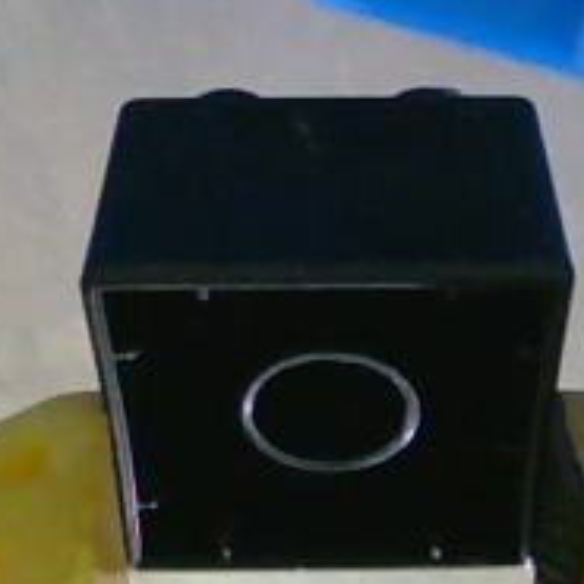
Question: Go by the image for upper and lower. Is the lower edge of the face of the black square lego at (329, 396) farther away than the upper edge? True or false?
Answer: True.

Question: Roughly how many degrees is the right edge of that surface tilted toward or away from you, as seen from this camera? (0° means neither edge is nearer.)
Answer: 0 degrees.

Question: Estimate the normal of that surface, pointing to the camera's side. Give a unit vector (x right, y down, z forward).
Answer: (-0.02, 0.66, -0.75)

